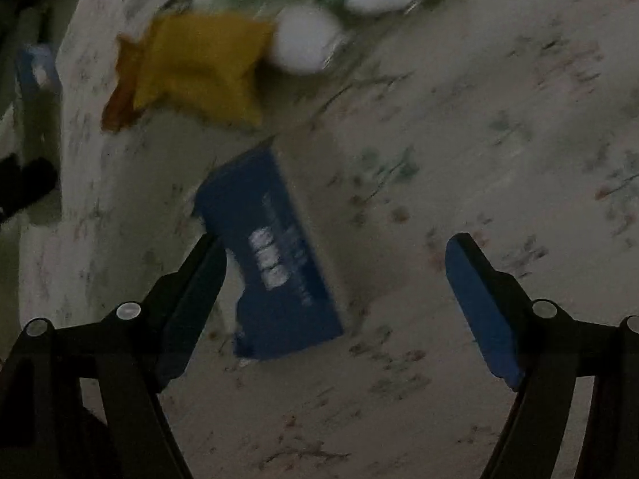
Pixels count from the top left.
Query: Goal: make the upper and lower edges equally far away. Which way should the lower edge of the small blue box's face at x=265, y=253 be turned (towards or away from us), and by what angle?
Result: Turn it towards us by 2 deg
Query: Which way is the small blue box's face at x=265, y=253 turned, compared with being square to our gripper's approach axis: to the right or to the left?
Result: Left
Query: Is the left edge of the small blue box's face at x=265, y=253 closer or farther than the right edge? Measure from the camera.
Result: Farther
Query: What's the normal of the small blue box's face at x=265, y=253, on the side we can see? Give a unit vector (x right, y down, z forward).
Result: [-0.34, 0.01, -0.94]
